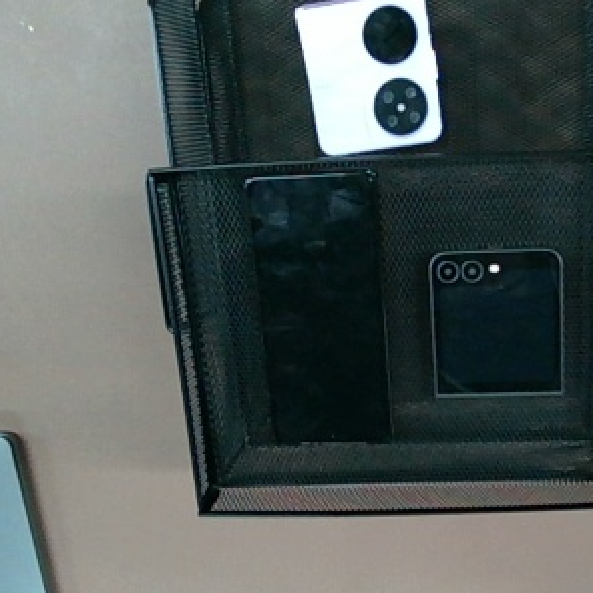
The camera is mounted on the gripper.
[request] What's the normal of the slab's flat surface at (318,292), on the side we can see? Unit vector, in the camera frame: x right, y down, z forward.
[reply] x=-0.24, y=0.30, z=-0.93
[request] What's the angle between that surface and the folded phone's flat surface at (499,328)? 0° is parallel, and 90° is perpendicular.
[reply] 3°
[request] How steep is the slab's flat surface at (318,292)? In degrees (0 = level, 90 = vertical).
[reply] 5°
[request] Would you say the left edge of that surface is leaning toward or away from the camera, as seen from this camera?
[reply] Away from the camera
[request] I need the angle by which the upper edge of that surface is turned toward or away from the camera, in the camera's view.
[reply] 17° toward the camera
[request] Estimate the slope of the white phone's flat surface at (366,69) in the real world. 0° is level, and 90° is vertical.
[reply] 9°
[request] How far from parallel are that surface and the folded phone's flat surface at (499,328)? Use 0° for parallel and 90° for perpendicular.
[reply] 9°
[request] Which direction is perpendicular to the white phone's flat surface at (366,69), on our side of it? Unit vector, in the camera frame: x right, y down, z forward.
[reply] x=-0.16, y=0.37, z=-0.92
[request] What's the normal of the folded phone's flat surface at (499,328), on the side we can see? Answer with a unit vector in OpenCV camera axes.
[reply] x=-0.29, y=0.26, z=-0.92
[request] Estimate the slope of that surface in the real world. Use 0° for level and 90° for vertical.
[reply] 5°
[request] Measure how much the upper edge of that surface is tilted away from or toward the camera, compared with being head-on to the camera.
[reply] 17° toward the camera
